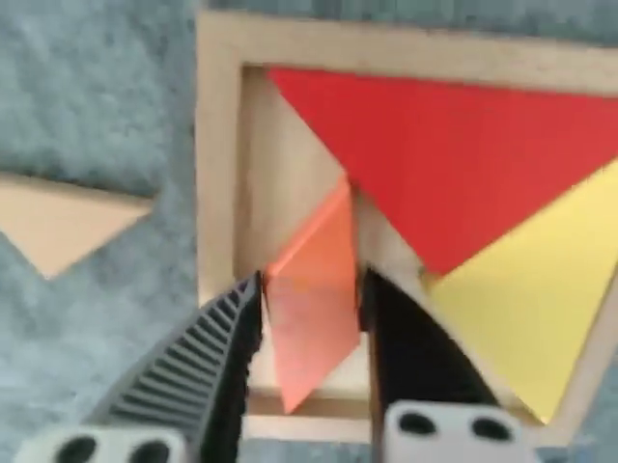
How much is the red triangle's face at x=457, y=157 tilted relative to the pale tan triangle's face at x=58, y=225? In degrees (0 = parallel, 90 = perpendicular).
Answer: 2°
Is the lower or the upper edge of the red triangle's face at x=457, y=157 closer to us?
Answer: upper
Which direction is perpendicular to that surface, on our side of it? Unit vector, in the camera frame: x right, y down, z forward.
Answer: [-0.01, 0.39, -0.92]
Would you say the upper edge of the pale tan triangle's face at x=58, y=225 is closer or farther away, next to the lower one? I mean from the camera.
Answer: closer
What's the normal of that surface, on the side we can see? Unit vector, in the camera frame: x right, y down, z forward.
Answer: [0.03, 0.38, -0.92]
